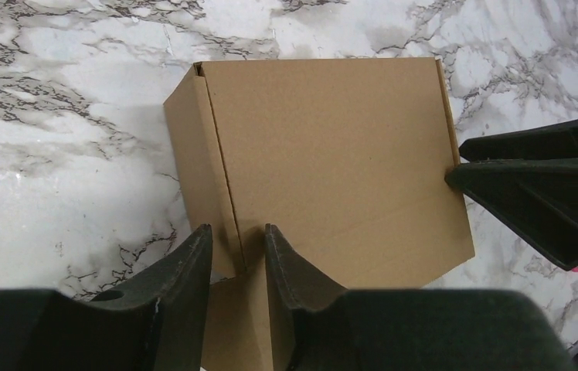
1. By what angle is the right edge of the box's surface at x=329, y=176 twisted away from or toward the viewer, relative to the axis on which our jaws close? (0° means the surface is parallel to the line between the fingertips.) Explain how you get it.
Normal (right, down, forward): x=0.57, y=-0.08, z=-0.82
Line between the fingertips: x=0.99, y=0.00, z=0.12
Result: Away from the viewer by 28°
